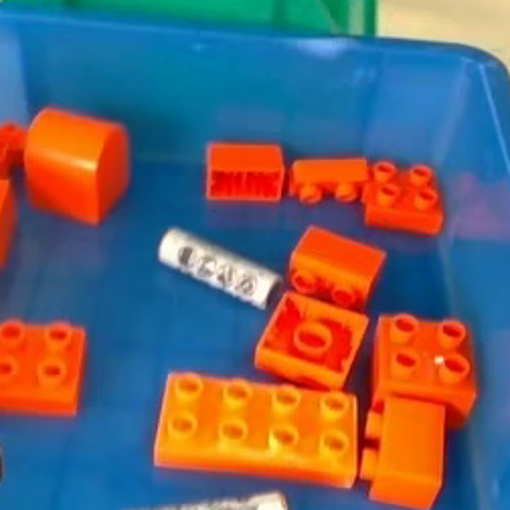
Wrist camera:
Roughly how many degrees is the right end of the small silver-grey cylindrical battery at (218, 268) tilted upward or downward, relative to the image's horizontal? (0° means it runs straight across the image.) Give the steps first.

Ends: right (274, 293); left (161, 243)
Result: down by 24 degrees

